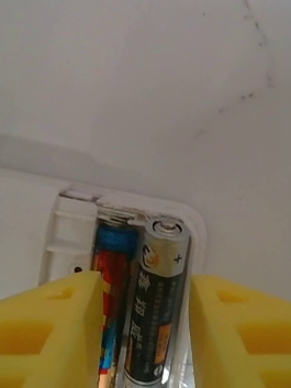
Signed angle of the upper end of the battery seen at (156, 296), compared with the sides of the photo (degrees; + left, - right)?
-11
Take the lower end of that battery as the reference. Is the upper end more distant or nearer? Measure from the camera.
Nearer
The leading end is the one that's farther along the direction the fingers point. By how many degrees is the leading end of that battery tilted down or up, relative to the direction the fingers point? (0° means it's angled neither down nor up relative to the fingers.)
71° up
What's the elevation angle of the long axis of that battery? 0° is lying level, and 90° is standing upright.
5°
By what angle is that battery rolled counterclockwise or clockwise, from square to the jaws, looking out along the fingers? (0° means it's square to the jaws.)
10° clockwise
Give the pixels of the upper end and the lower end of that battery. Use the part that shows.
(171, 217) and (140, 384)
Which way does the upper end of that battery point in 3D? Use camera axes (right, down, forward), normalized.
(0.17, -0.95, -0.25)
